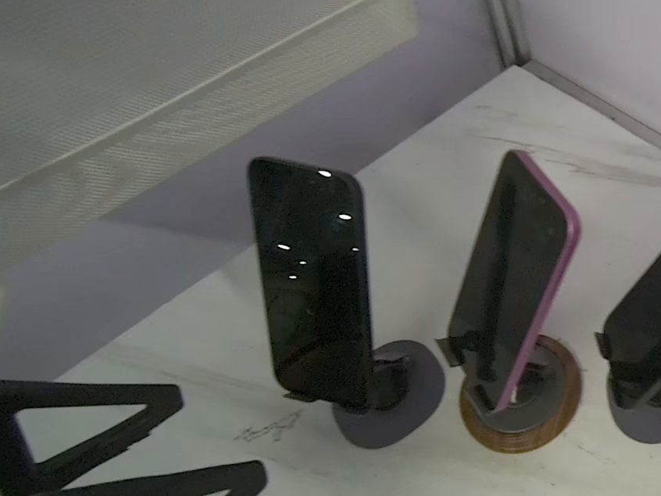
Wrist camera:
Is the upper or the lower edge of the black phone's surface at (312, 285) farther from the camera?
lower
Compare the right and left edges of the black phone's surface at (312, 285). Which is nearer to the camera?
right
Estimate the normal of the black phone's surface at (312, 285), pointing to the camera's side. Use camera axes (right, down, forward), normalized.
(-0.66, 0.25, -0.71)
